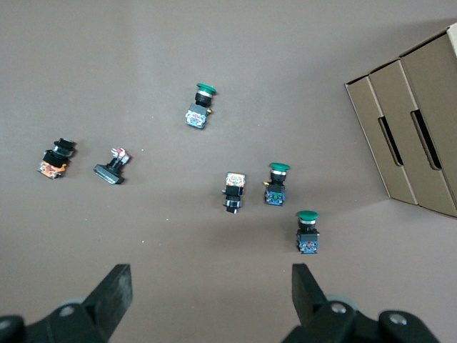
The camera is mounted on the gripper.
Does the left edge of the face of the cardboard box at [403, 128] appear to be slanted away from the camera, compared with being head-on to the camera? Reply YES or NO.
YES

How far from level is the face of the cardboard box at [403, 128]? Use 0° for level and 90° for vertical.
90°.

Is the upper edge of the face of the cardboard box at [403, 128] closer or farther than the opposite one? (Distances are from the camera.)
Closer.

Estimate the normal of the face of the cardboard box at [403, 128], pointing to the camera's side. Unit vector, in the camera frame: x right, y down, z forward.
(-0.92, 0.39, 0.05)

